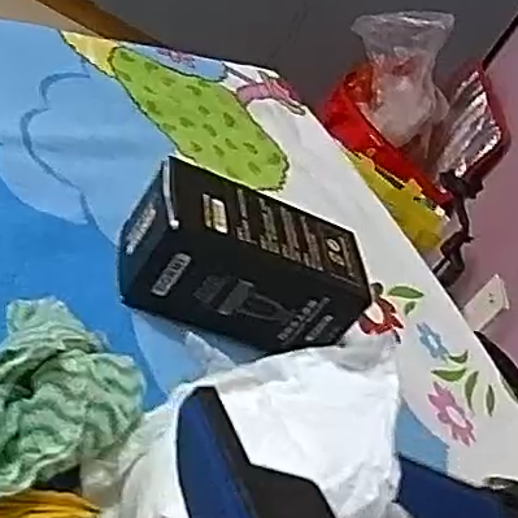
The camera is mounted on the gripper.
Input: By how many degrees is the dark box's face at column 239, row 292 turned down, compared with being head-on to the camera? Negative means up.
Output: 43
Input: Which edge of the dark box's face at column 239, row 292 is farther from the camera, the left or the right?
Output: right
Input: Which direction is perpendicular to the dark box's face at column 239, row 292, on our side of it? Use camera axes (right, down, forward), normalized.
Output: x=0.14, y=0.65, z=-0.75
